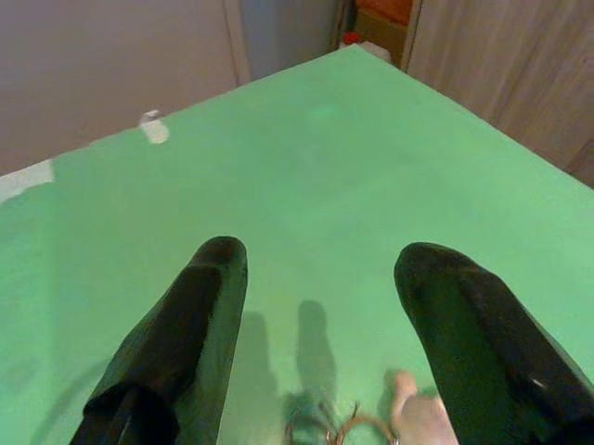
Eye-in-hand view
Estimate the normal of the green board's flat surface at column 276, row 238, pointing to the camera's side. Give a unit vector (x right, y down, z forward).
(-0.01, -0.61, -0.79)
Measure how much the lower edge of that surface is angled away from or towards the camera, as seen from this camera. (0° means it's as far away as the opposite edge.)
Towards the camera by 35 degrees
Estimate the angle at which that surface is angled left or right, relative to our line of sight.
Left by 4 degrees
